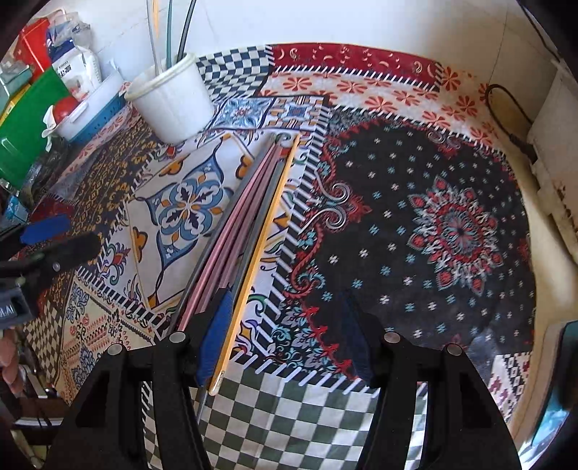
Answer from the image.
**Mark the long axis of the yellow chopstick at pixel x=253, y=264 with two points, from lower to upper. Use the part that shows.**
x=214, y=396 and x=299, y=134

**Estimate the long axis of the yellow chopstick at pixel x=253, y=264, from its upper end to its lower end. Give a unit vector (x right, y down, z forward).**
[-0.26, 0.89, -0.37]

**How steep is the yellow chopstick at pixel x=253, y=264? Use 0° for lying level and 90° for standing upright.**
1°.

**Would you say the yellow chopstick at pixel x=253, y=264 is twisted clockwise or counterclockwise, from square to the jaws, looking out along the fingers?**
Clockwise.

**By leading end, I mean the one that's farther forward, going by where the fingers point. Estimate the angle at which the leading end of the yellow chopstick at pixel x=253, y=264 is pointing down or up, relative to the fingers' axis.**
Up by 54°.

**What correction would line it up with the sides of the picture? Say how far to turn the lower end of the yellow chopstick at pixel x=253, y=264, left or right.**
Turn it right by 18°.

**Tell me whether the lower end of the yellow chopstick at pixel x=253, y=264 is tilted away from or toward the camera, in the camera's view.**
Toward the camera.

